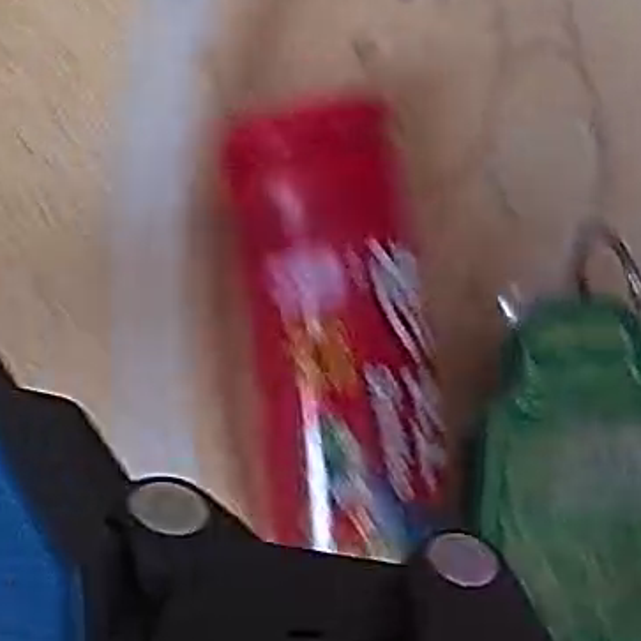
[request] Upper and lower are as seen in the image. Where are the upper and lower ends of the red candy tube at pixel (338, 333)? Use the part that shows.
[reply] (293, 102) and (360, 567)
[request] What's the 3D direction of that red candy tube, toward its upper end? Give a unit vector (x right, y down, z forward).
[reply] [-0.20, -0.98, -0.03]
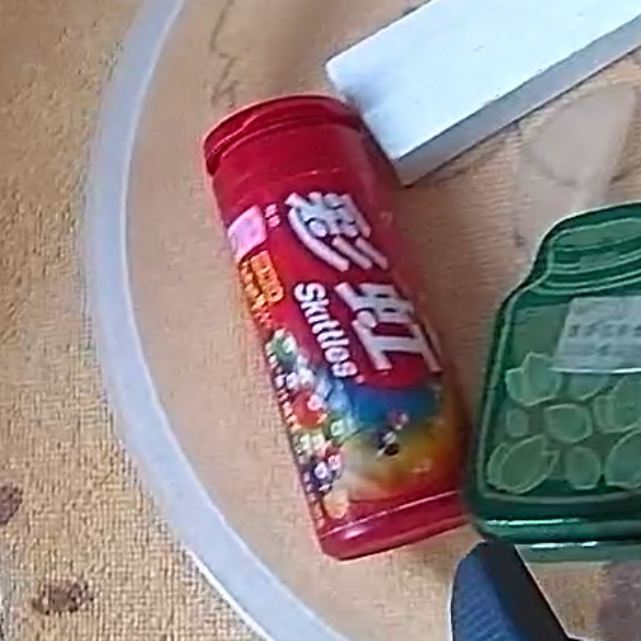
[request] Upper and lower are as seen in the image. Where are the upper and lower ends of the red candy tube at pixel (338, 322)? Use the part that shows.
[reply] (276, 98) and (396, 547)
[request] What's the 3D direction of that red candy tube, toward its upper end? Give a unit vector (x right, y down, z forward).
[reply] [-0.24, -0.91, 0.34]
